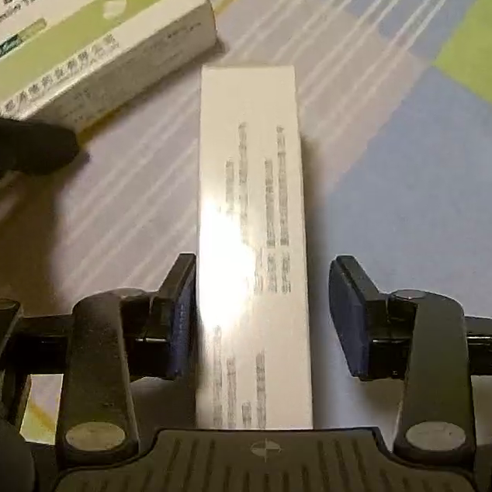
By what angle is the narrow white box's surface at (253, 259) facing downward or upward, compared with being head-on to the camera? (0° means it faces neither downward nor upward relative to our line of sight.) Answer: up by 11°
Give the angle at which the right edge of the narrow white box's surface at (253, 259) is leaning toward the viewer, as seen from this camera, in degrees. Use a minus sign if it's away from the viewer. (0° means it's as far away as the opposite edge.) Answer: 3
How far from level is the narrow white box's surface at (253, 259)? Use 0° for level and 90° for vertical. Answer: 2°
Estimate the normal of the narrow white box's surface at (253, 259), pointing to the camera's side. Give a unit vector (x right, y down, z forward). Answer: (-0.07, -0.21, -0.98)
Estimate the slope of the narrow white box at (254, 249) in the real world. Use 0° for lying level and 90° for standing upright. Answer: 2°
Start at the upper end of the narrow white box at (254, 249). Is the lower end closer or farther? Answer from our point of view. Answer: closer
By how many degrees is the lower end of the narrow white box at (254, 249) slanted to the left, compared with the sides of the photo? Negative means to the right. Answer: -3
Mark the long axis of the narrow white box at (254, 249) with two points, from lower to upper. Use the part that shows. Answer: (264, 431) and (246, 64)
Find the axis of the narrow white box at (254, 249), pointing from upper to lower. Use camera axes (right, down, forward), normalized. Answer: (0.04, 0.98, -0.21)
